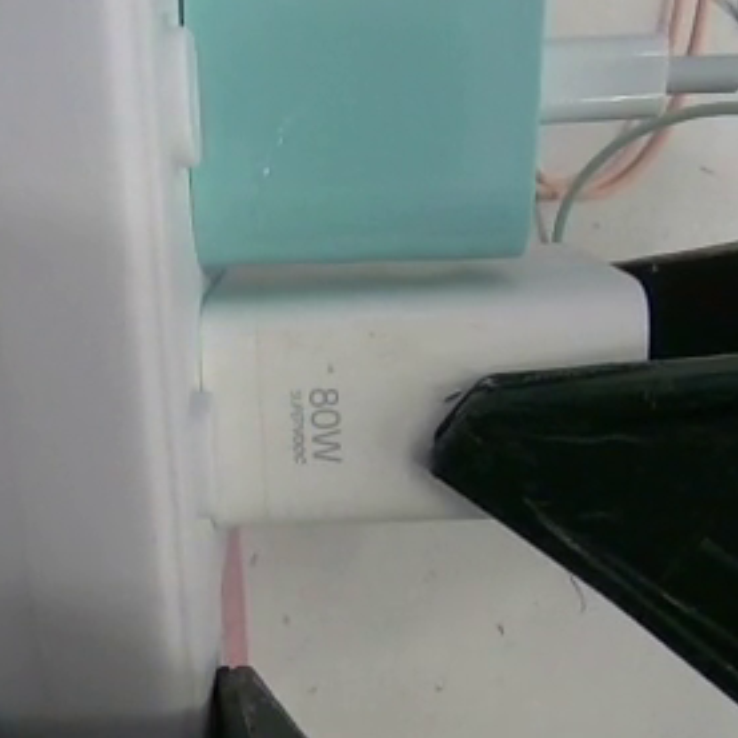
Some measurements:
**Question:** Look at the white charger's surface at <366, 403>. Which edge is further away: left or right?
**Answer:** the right edge

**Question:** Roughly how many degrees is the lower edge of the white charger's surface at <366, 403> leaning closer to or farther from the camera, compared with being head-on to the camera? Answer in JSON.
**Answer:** {"direction": "farther", "degrees": 12}

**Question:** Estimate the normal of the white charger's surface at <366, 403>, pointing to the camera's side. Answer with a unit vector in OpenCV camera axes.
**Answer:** (0.18, 0.17, -0.97)

